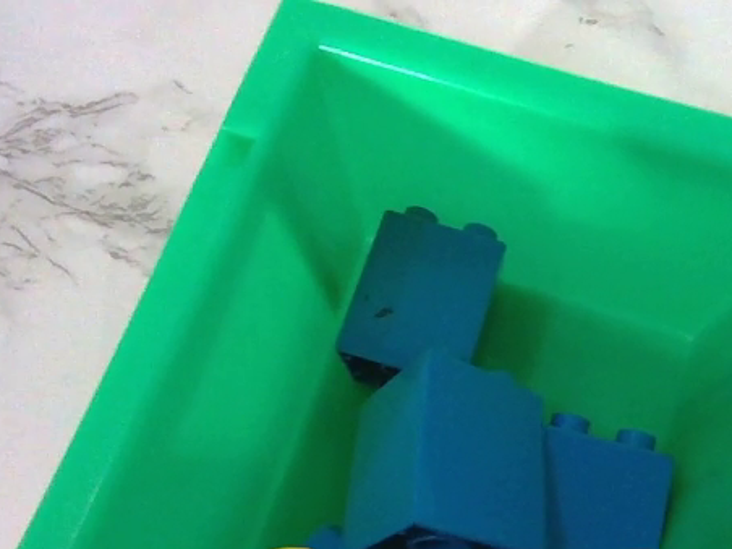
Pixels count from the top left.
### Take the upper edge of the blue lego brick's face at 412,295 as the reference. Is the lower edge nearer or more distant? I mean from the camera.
nearer

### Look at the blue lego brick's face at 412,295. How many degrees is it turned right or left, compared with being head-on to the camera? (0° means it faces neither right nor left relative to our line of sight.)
left by 5°

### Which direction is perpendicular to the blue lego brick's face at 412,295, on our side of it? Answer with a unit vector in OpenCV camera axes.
x=-0.14, y=-0.42, z=-0.90

